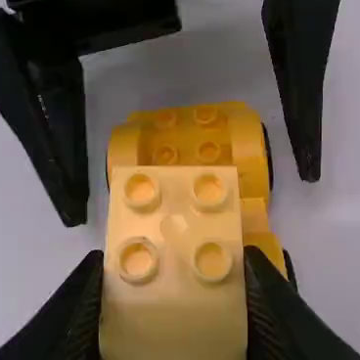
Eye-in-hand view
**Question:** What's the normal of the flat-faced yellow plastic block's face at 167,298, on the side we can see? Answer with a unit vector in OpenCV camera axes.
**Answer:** x=0.01, y=-0.28, z=-0.96

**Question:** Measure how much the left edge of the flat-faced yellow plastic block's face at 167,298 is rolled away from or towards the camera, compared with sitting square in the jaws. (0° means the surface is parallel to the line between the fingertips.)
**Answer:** 1° towards the camera

